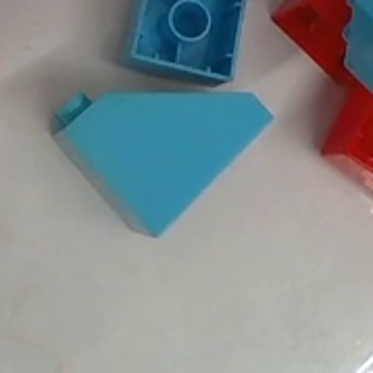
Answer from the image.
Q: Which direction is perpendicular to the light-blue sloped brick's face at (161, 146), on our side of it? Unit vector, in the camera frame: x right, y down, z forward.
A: x=0.24, y=0.02, z=-0.97
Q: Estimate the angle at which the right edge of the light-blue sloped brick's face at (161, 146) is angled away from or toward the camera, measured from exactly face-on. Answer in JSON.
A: {"direction": "away", "degrees": 12}
